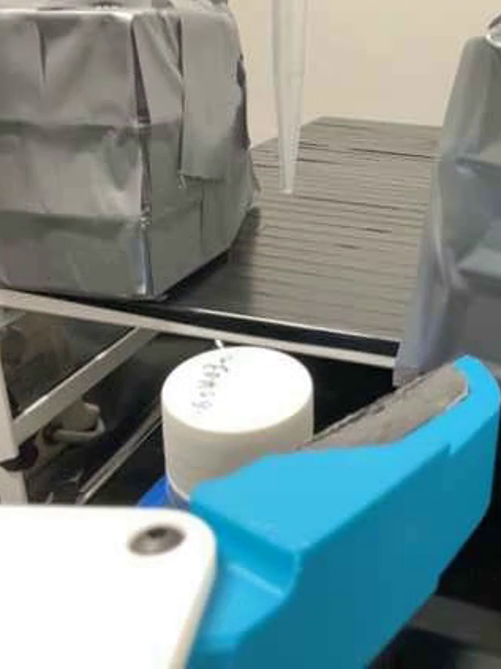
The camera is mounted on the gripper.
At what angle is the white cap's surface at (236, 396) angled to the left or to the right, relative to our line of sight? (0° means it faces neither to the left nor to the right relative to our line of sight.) 3° left.
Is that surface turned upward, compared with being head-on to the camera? Yes.
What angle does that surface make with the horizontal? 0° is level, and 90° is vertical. 87°.
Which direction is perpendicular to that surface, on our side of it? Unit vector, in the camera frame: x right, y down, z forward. x=-0.02, y=-0.84, z=-0.55
